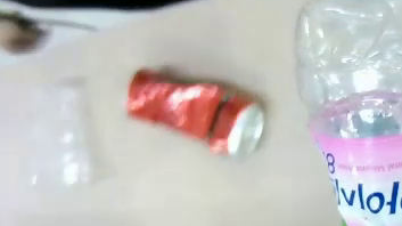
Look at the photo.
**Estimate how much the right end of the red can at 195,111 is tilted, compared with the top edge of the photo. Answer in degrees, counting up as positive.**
-19

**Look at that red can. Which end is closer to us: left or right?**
right

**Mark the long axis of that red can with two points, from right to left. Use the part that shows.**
261,133 and 129,87

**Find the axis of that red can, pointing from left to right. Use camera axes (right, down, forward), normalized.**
(0.87, 0.29, -0.41)

